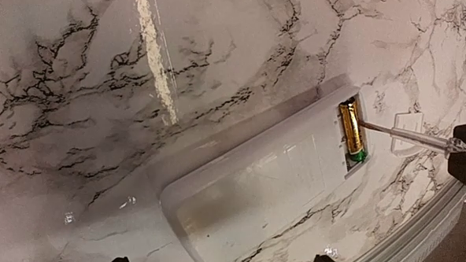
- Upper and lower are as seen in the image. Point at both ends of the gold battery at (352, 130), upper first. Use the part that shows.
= (346, 98) and (358, 161)
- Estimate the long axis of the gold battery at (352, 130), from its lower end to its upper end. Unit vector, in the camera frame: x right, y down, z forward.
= (-0.37, -0.86, -0.35)
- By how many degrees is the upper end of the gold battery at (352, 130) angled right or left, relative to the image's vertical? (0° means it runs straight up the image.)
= Left by 11 deg
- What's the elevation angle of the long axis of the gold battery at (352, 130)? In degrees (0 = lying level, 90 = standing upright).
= 0 deg
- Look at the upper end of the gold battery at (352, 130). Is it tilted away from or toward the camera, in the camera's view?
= Toward
